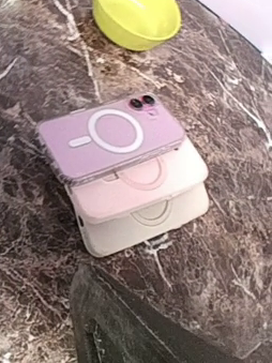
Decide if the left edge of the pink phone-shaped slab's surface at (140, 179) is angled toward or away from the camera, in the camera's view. Toward.
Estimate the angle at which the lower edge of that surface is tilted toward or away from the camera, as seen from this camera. 31 deg toward.
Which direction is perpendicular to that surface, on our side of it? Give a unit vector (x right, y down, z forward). x=0.40, y=-0.46, z=-0.79
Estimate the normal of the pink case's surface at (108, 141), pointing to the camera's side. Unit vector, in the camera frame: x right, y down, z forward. x=0.33, y=-0.55, z=-0.77
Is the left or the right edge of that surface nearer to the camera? Left.
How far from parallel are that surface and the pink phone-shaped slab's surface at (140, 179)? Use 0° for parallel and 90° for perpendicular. 7 deg.
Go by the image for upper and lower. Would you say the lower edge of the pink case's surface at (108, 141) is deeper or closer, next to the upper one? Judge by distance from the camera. Closer.
